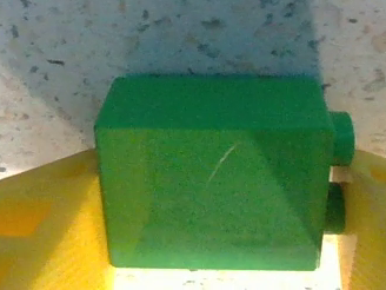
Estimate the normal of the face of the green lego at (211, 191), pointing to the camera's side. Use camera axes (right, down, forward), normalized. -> x=-0.06, y=0.58, z=-0.81
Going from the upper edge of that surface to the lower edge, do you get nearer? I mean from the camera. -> No
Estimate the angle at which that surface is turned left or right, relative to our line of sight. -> Left by 2°
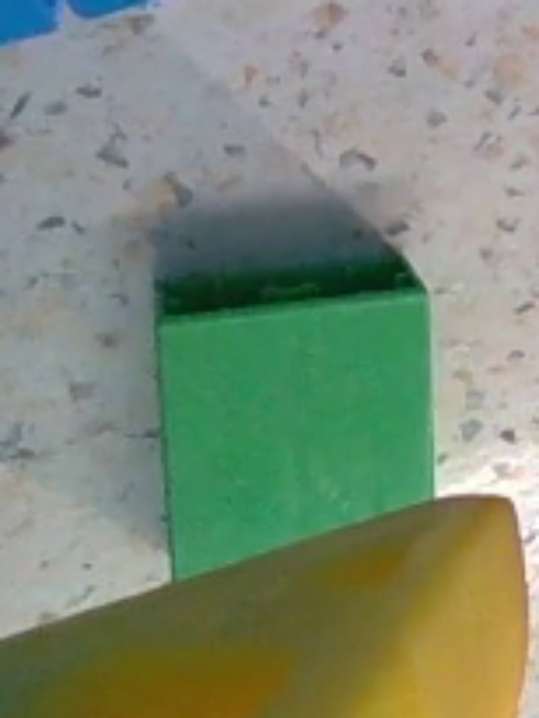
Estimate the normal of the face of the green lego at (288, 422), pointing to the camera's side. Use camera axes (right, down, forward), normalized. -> x=0.10, y=0.34, z=-0.94
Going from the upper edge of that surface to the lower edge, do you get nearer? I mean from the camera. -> No
